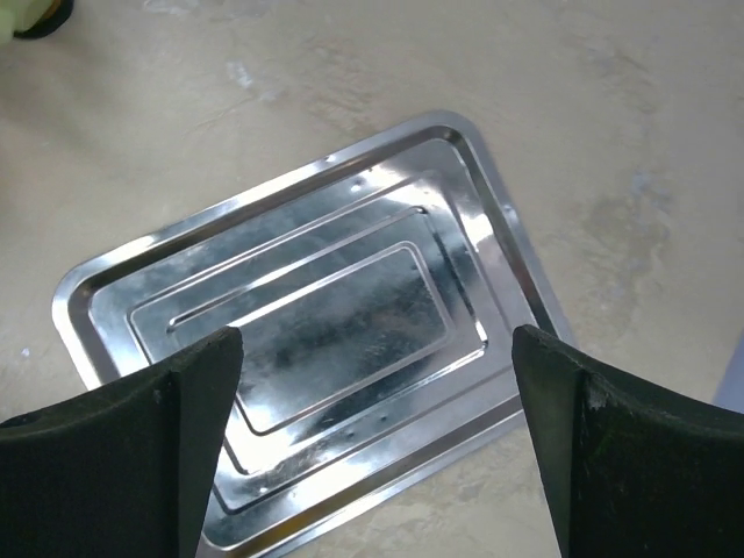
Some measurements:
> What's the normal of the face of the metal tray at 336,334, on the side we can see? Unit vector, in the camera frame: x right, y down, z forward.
(0.12, -0.02, -0.99)
